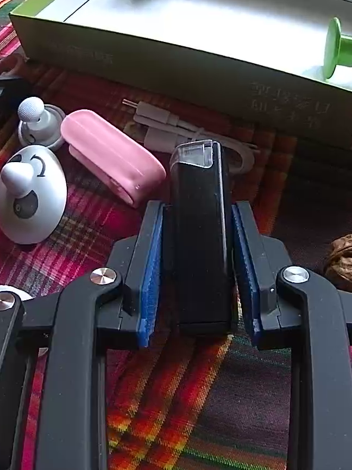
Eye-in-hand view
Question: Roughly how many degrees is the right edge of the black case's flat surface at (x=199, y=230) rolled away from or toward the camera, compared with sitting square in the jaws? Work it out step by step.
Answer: Normal (right, down, forward): (-0.13, -0.24, -0.96)
Line between the fingertips: (1.00, 0.01, -0.05)
Result: Toward by 5°.

